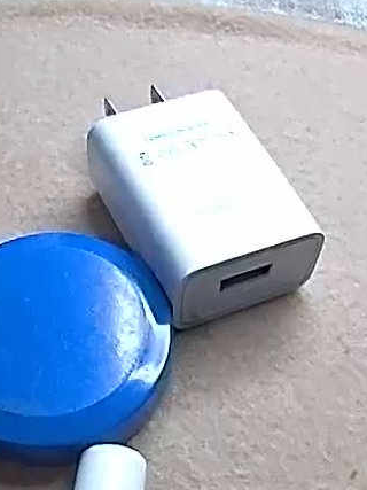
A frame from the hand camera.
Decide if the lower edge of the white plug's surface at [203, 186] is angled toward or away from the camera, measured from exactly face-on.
toward
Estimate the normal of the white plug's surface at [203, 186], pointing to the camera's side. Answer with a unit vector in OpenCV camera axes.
(0.06, -0.58, -0.81)
